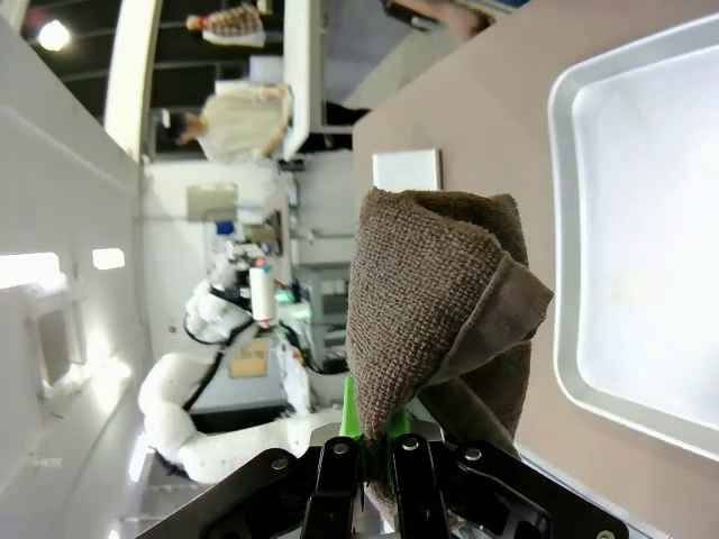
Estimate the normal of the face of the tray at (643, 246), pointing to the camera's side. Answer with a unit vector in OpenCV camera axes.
[-0.94, 0.06, -0.34]

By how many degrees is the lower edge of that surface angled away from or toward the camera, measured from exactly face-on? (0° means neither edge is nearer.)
1° away from the camera

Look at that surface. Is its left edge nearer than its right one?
No

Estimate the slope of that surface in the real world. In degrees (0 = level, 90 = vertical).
1°

